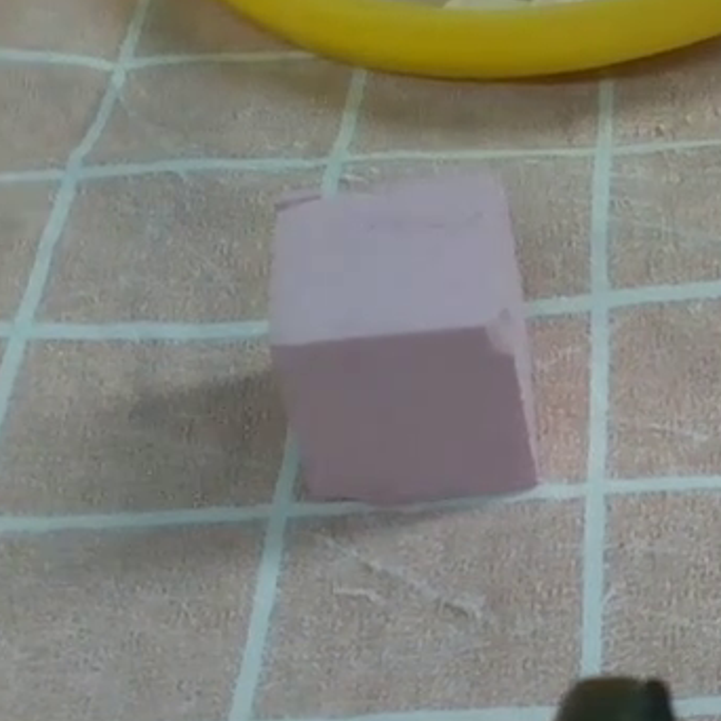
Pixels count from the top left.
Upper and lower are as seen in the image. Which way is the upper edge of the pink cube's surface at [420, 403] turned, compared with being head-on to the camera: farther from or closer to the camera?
Closer

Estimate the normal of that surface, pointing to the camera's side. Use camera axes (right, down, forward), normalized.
(-0.07, 0.70, -0.71)

